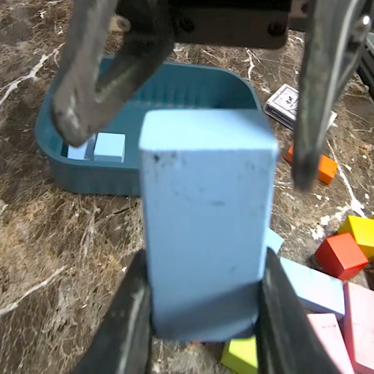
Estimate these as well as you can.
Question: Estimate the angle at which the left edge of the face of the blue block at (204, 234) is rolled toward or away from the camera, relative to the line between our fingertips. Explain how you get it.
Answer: Normal (right, down, forward): (-0.01, 0.62, -0.79)
Line between the fingertips: (1.00, 0.00, -0.03)
Result: 1 degree toward

